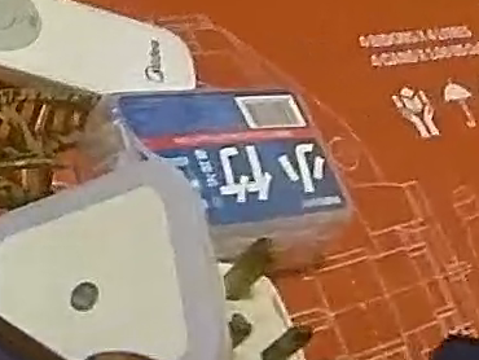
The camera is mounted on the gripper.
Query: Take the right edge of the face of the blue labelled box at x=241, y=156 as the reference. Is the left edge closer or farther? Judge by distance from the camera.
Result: Closer.
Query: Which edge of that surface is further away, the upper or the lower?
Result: Upper.
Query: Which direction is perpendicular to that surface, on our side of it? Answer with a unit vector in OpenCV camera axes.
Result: x=0.50, y=-0.56, z=-0.66
